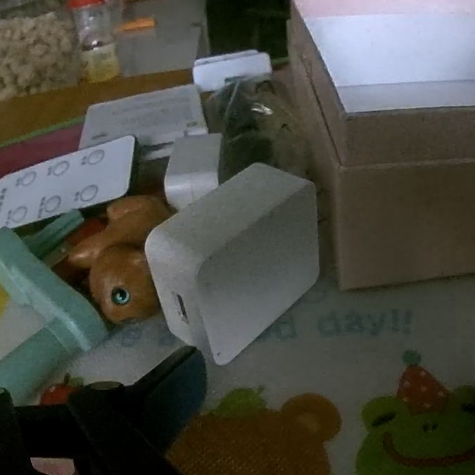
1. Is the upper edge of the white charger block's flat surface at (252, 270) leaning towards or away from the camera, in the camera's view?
Towards the camera.
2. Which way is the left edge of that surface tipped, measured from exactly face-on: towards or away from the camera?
Towards the camera.
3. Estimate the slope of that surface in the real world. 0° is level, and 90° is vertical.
88°.
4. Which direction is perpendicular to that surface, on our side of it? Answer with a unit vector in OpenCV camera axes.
[0.69, 0.35, -0.64]
